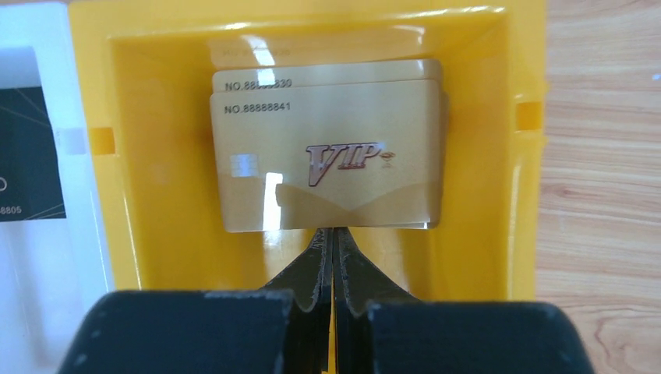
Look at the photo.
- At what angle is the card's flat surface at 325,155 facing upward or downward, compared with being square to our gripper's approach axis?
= 41° upward
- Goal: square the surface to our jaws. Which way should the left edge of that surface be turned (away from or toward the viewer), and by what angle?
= Turn it 4° toward the viewer
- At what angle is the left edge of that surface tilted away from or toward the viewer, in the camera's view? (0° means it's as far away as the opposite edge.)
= 5° away from the viewer
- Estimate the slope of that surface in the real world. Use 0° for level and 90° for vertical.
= 3°
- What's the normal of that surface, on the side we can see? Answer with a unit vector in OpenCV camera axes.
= [-0.08, 0.16, -0.98]
